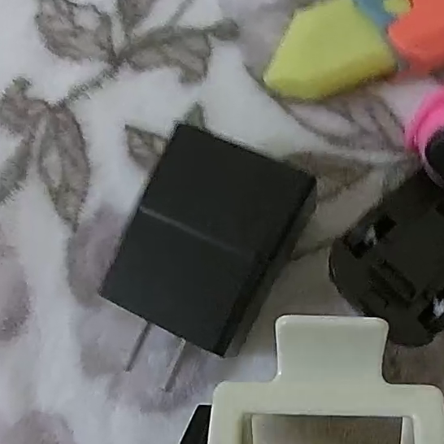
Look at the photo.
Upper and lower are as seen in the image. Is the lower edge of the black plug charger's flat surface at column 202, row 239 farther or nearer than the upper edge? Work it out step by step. Normal (right, down, forward): x=-0.19, y=-0.22, z=-0.96
Result: nearer
